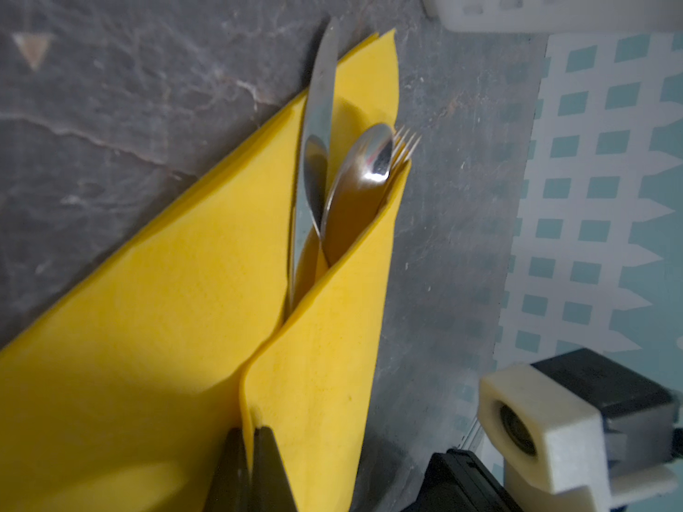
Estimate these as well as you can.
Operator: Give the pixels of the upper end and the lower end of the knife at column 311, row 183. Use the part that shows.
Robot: column 329, row 17 and column 296, row 316
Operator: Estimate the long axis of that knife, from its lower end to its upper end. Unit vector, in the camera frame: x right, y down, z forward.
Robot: [0.11, -0.99, 0.01]
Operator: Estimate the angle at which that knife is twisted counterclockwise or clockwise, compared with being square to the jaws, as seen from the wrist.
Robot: 7 degrees clockwise
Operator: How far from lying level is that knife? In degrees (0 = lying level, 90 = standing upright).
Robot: 2 degrees
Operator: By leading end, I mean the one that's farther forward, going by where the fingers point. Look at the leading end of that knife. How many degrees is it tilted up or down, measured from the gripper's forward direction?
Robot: 67 degrees up
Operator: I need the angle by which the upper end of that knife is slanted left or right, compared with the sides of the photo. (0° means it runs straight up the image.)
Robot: 6 degrees right
